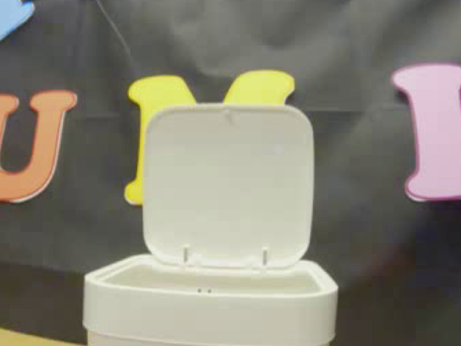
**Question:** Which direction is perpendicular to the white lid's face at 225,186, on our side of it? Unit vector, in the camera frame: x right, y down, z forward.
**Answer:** x=-0.14, y=0.01, z=-0.99

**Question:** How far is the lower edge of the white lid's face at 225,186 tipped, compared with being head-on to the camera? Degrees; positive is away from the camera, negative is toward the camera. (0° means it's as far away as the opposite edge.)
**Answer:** 3

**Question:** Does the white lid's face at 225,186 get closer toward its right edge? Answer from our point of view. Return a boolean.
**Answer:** true

